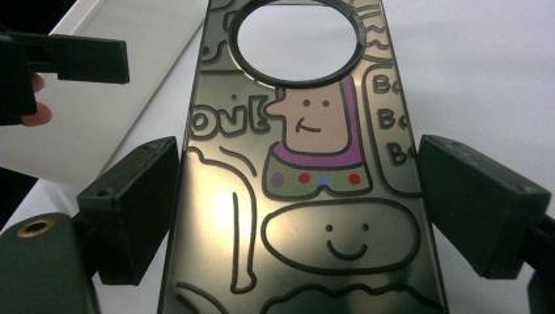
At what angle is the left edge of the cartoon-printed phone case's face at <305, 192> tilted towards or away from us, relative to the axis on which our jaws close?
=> 3 deg away.
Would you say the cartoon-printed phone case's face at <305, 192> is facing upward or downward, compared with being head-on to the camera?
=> Up.
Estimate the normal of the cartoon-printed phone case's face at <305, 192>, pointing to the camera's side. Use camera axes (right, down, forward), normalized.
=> x=-0.04, y=-0.41, z=-0.91
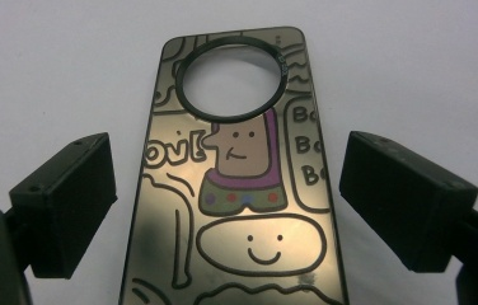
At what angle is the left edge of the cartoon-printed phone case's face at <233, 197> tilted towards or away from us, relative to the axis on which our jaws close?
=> 8 deg away.
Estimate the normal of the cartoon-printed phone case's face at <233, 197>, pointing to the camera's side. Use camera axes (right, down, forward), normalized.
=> x=-0.04, y=-0.46, z=-0.89
